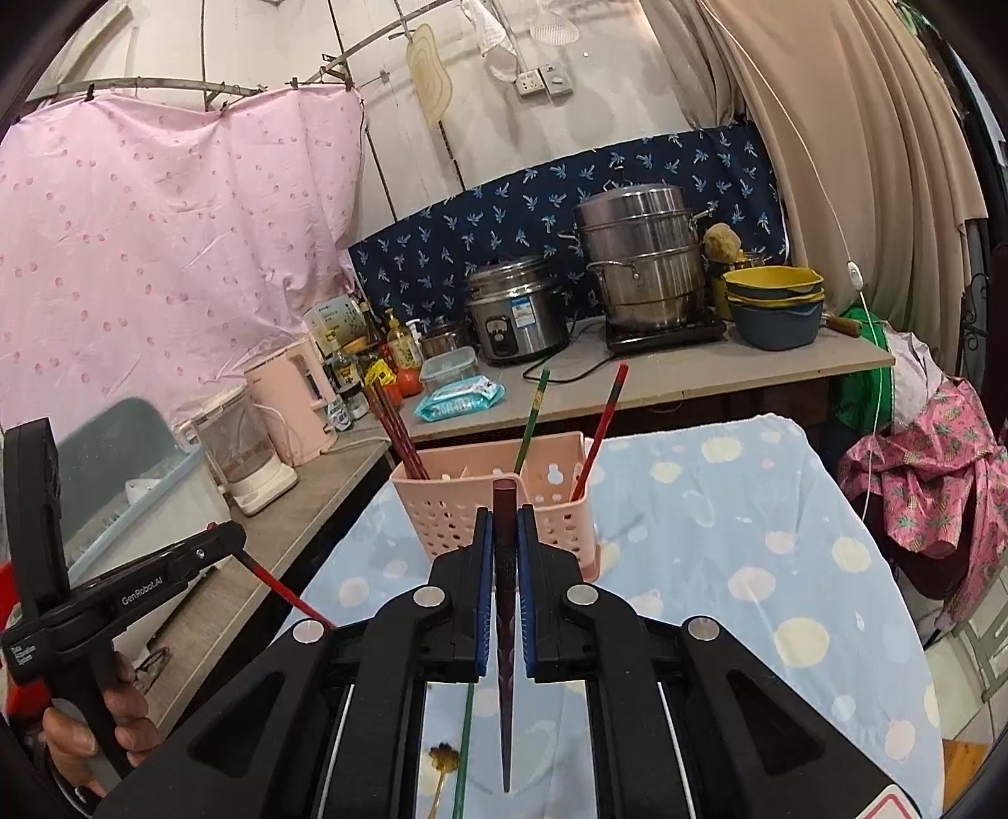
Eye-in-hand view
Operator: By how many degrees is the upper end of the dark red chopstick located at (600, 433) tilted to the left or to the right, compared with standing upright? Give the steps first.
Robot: Ends: upper (625, 363); lower (573, 502)
Axis, lower to upper (right, down, forward): [0.31, -0.94, -0.15]
Up: [-0.26, -0.88, -0.40]
Result: 32 degrees right.
